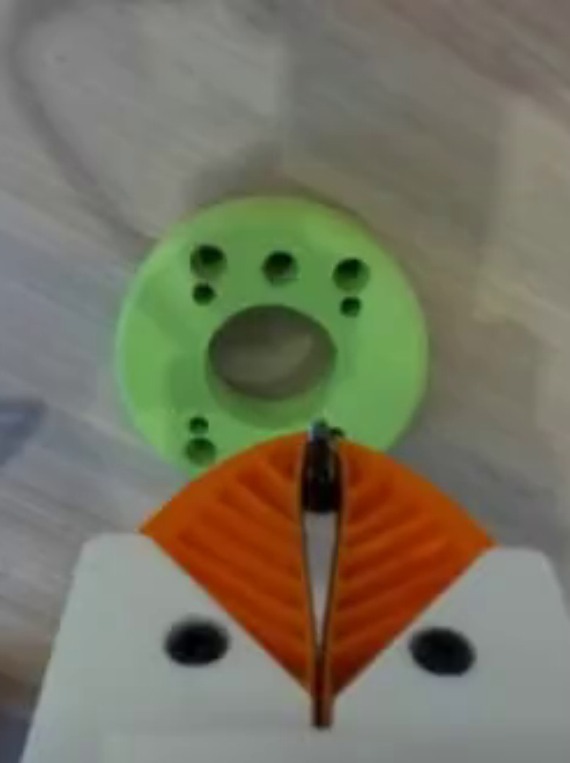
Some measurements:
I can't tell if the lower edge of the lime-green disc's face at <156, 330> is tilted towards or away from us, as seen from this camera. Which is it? Away.
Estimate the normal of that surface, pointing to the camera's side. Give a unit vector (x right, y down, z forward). (0.01, 0.46, -0.89)
